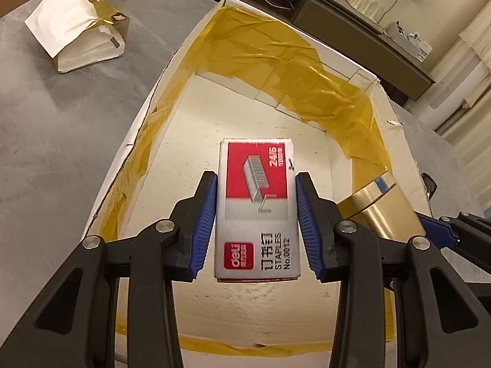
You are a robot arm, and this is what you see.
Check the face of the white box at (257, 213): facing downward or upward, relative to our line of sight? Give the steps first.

Normal (right, down, forward): (-0.01, -0.34, -0.94)
Result: Up.

